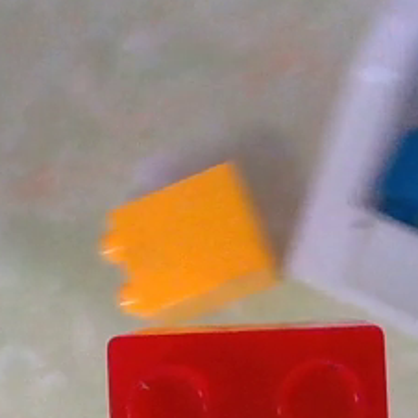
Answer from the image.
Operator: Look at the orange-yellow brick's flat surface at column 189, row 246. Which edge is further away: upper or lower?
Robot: Upper
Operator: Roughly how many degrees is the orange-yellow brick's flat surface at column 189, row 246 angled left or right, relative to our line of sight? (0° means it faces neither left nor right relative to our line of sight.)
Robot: Left by 13°
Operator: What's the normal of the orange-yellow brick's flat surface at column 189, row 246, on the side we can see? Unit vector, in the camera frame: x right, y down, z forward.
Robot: (-0.20, -0.25, -0.95)
